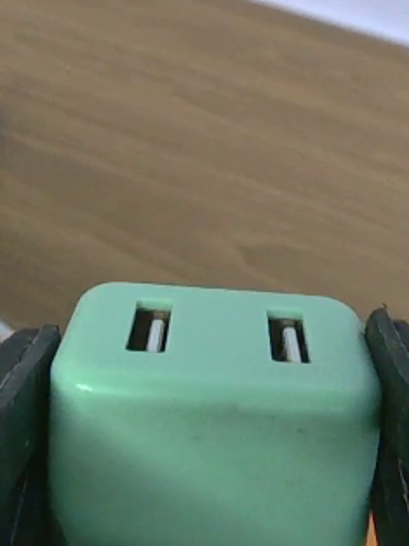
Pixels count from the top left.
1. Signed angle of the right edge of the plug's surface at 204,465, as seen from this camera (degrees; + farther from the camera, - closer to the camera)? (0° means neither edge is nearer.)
-1
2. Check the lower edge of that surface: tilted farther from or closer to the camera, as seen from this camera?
farther
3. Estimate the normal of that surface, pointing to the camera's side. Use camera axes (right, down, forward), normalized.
[-0.01, 0.41, -0.91]
